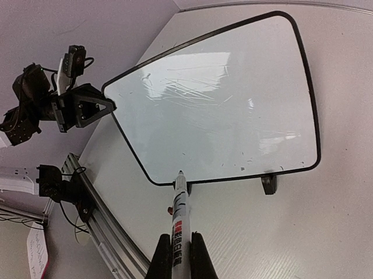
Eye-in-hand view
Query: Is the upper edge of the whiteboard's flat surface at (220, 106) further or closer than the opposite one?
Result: Closer.
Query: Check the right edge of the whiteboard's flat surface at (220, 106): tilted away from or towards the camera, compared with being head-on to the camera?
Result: Towards the camera.
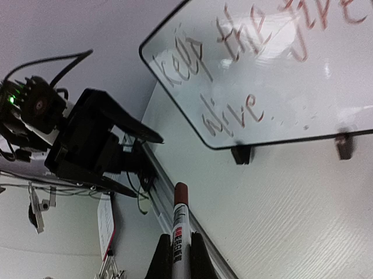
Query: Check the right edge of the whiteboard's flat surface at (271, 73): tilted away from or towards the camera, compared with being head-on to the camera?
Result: Towards the camera.
